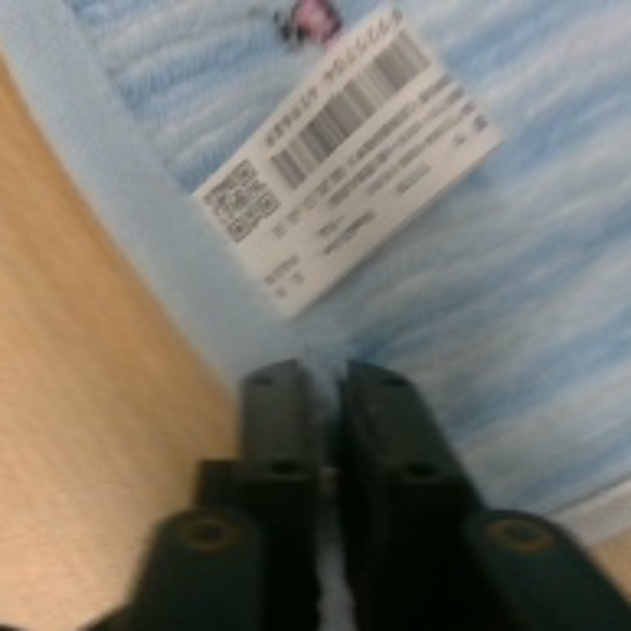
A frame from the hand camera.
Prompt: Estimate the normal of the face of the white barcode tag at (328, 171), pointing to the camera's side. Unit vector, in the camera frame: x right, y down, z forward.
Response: x=0.03, y=-0.13, z=-0.99

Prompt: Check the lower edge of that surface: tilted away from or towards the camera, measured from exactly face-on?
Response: Towards.

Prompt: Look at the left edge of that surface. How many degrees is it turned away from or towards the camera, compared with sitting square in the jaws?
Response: Away by 4°.

